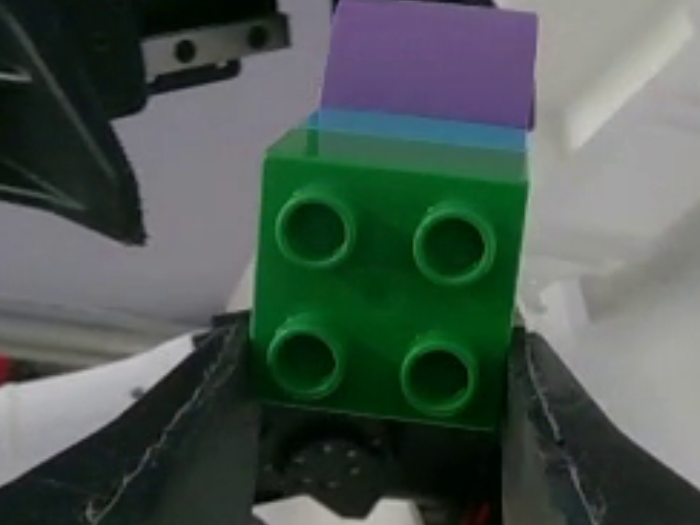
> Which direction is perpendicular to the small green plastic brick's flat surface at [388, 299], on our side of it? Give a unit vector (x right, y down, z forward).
[-0.10, 0.34, -0.94]
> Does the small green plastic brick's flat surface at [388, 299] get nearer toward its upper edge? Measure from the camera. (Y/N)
Y
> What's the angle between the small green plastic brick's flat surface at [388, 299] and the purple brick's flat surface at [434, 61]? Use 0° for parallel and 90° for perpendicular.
46 degrees
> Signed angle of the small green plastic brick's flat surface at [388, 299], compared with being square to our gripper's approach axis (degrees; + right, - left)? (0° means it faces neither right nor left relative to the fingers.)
-2
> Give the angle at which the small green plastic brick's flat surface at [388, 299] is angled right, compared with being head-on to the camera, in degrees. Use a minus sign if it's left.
-4
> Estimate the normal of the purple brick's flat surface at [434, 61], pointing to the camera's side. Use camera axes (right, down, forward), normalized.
[0.01, -0.43, -0.90]
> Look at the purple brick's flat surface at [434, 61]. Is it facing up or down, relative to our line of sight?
Up
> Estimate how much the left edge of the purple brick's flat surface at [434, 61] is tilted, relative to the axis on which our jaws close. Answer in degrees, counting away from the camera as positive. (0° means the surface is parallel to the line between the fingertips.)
-4
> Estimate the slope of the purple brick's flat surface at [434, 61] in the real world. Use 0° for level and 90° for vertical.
62 degrees
